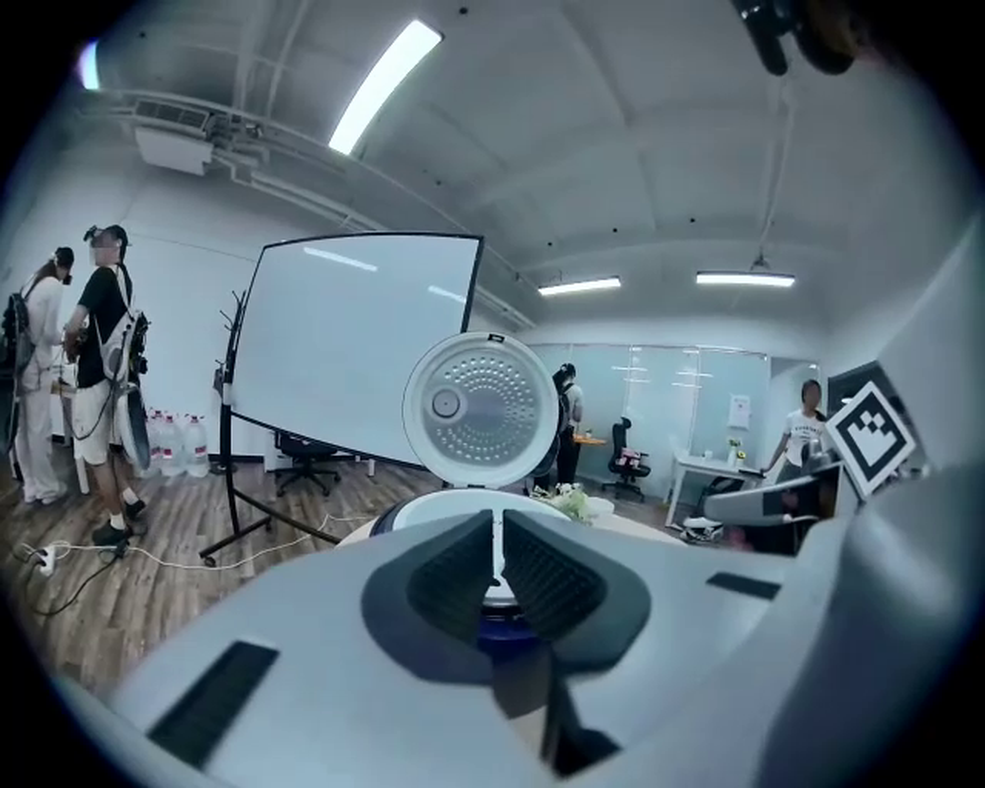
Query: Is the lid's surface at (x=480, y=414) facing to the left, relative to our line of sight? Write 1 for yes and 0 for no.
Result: 0
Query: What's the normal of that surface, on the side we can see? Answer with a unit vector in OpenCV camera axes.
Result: [0.24, -0.05, -0.97]
